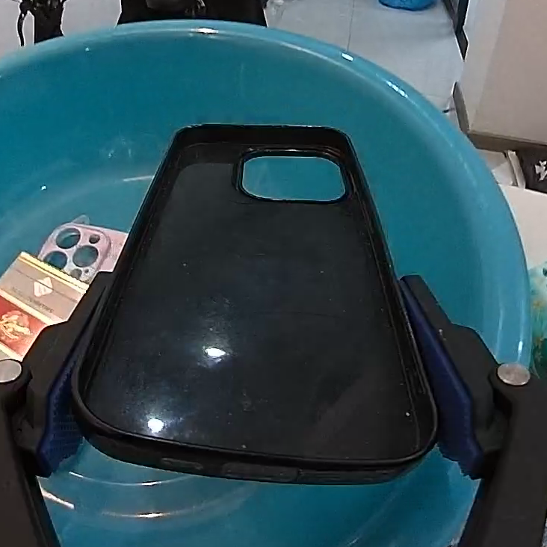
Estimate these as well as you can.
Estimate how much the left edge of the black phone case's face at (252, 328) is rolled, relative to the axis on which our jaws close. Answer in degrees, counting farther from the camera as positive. 0
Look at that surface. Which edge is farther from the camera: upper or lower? the upper edge
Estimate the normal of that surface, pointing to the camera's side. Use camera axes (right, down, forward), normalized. (0.03, -0.75, -0.66)
